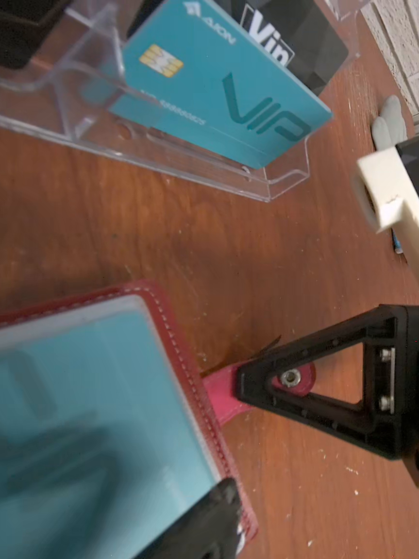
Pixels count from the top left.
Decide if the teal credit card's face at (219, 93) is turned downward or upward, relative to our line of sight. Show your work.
Normal (right, down, forward): x=0.31, y=0.90, z=-0.31
Result: down
